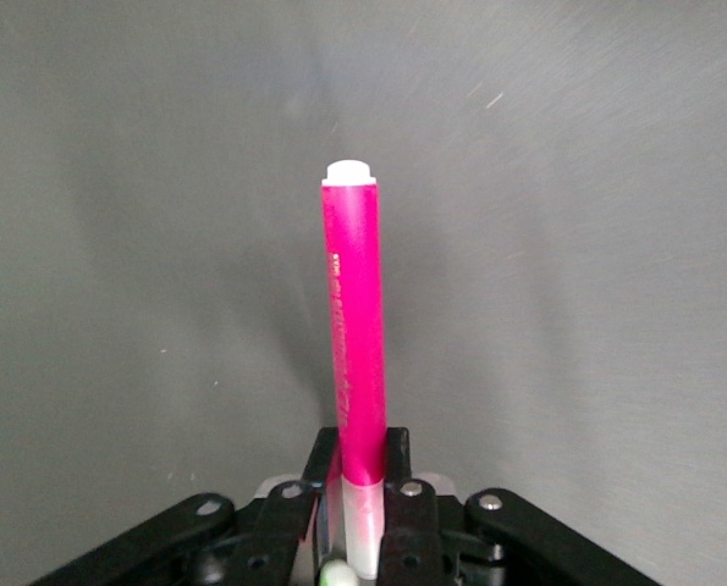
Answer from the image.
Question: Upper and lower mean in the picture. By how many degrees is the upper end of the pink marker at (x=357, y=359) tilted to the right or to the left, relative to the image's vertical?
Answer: 3 degrees left.

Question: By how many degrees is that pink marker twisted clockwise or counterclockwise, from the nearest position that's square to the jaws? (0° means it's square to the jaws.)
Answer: 0 degrees.

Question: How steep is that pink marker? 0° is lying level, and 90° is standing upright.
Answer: 4 degrees.

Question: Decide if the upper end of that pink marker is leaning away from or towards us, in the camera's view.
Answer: Towards.

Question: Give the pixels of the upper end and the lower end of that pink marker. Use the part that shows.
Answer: (x=348, y=160) and (x=368, y=578)

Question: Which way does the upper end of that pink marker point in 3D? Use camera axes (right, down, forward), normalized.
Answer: (-0.04, -0.97, -0.26)

